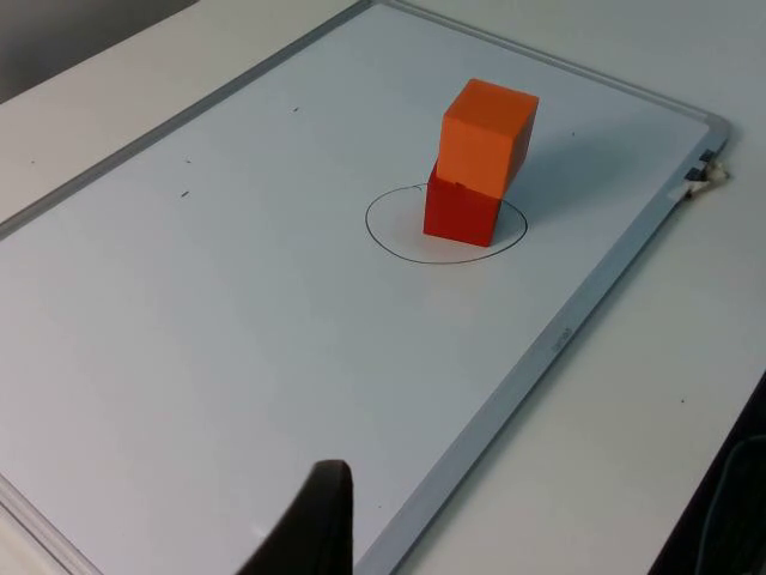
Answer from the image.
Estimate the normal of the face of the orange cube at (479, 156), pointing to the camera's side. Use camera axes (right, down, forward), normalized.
(-0.35, 0.68, -0.65)
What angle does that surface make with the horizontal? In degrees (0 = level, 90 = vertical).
89 deg.
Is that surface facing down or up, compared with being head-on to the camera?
Down.
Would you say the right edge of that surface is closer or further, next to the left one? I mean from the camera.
Closer.
